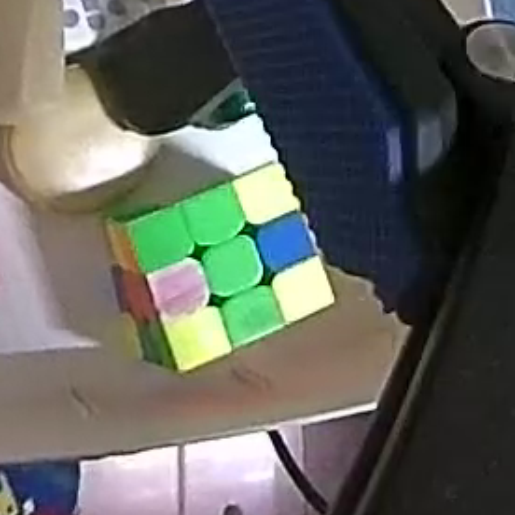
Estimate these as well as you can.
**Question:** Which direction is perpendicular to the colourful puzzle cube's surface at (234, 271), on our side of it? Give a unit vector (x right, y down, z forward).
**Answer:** [0.31, 0.00, -0.95]

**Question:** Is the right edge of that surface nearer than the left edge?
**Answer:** Nope.

